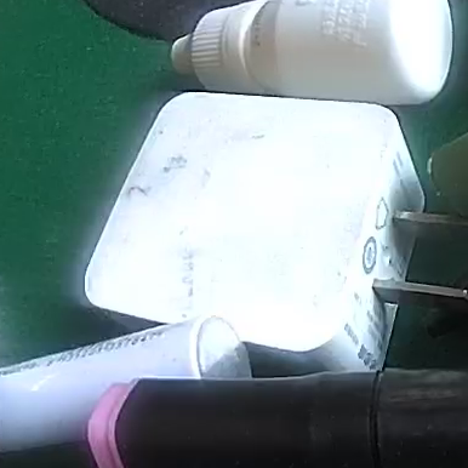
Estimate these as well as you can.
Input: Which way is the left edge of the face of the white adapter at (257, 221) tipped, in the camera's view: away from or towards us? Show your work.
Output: Normal (right, down, forward): x=-0.41, y=-0.50, z=-0.76
Result: away from us
